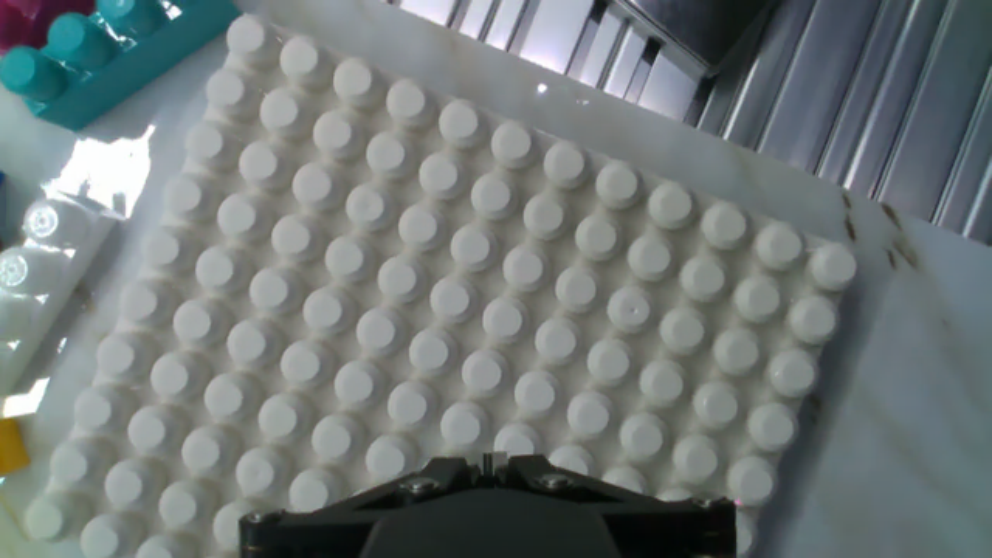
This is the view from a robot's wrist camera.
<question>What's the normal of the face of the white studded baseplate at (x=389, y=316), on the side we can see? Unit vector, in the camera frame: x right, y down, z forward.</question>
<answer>x=0.00, y=-0.04, z=-1.00</answer>
